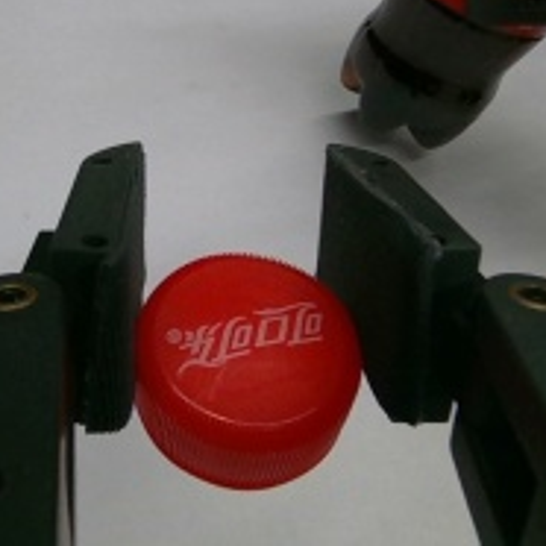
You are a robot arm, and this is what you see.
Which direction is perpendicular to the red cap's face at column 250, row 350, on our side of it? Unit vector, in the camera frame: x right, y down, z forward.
x=0.11, y=-0.56, z=-0.82
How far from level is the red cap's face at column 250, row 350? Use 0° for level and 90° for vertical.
15 degrees
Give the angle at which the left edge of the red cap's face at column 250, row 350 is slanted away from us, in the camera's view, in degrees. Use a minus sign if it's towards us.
-6
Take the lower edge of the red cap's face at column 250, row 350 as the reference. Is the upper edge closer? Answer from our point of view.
No
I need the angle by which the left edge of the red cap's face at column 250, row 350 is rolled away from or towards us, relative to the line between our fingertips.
Towards by 1 degree
